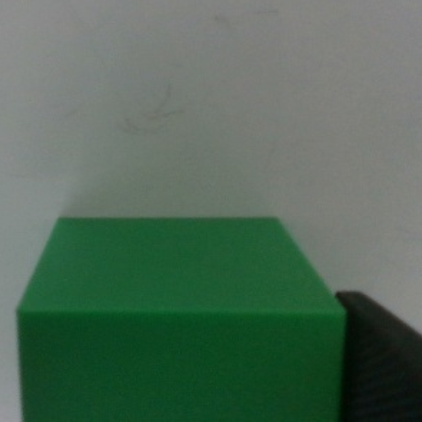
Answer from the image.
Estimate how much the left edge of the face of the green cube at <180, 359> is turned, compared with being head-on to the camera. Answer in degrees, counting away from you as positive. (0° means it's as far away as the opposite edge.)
-7
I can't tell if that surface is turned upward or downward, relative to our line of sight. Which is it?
downward
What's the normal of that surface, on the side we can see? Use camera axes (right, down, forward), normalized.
x=0.15, y=0.26, z=-0.95
